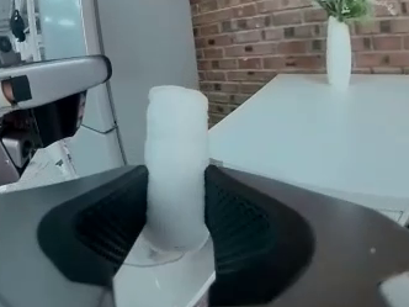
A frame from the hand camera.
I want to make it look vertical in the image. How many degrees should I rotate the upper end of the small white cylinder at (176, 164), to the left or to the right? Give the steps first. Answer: Ends: upper (178, 86); lower (174, 251)
Result: turn it to the left by 1 degree
